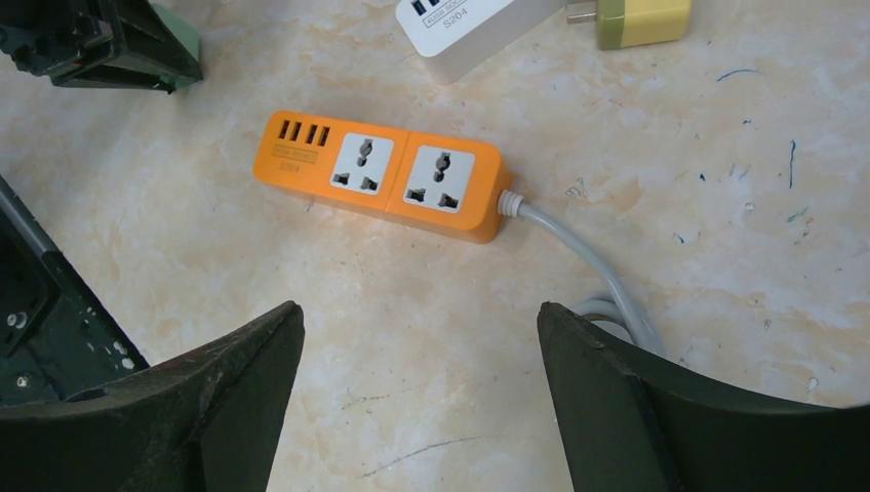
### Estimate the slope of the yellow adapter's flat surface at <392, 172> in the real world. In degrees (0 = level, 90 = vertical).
0 degrees.

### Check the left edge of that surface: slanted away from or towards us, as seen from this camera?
Away from us.

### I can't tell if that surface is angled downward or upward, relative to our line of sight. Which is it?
Upward.

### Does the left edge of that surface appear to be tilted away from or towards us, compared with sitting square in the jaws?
Away from us.

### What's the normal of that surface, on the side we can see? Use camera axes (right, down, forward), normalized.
(-0.32, -0.19, -0.93)

